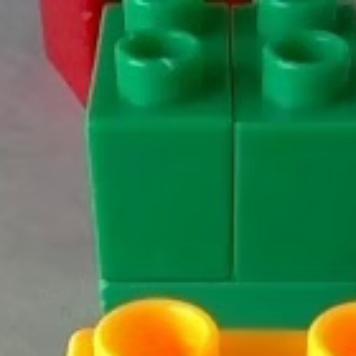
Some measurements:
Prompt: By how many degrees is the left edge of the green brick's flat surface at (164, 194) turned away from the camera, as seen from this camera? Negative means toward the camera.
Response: -1

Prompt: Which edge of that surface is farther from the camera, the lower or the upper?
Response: Lower

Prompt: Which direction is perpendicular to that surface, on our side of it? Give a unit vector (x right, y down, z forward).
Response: (0.02, 0.42, -0.91)

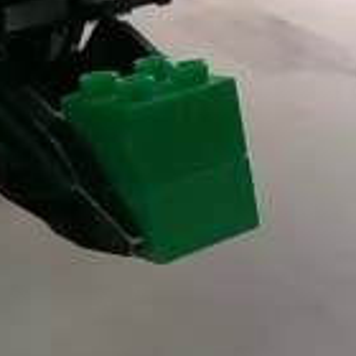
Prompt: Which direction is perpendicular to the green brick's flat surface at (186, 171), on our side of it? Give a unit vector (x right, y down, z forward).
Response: (0.38, 0.21, -0.90)

